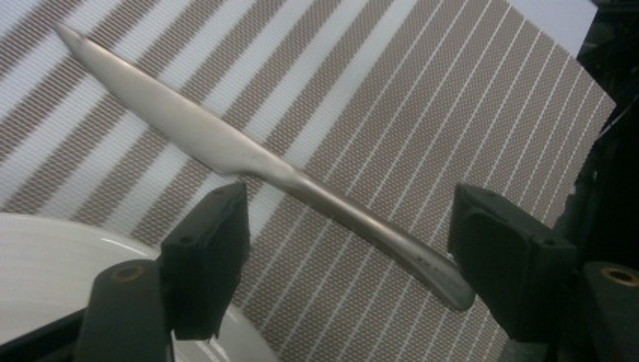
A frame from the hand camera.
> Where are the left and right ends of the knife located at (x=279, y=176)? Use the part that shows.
(x=45, y=40) and (x=479, y=291)
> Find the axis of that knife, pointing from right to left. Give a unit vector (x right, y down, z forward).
(-0.86, -0.50, -0.11)
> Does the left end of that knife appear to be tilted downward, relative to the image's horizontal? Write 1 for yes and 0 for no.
0
